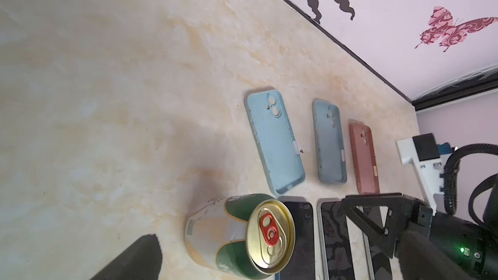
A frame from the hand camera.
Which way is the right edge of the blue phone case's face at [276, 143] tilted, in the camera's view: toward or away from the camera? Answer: away
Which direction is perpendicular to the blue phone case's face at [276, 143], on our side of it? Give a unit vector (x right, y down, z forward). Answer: x=0.58, y=-0.20, z=-0.79
